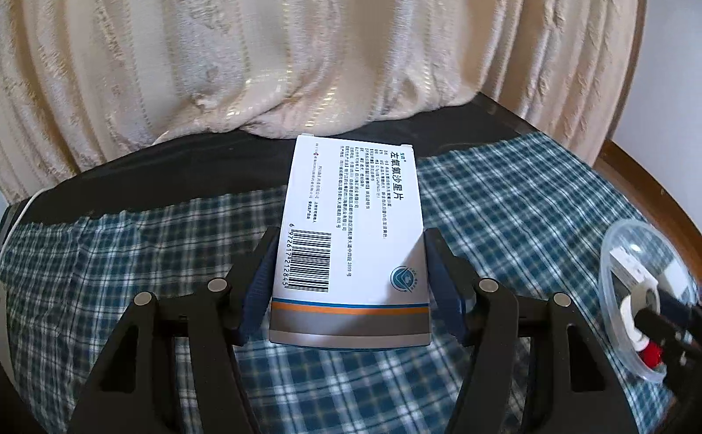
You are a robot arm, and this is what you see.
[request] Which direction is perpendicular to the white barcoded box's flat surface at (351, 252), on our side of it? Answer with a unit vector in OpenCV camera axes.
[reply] x=0.14, y=-0.42, z=-0.90
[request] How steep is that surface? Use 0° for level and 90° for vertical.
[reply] 18 deg.
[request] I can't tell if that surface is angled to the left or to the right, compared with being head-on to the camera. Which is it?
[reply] Right.
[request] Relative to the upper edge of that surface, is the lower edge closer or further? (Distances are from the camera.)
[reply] Closer.
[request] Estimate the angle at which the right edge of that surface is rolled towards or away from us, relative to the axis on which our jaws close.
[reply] Away by 7 deg.
